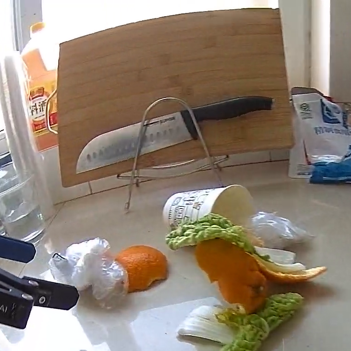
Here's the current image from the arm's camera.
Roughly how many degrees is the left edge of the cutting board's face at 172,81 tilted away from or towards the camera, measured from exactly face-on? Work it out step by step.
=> Normal (right, down, forward): (-0.10, -0.07, -0.99)
Result: Away by 6 degrees
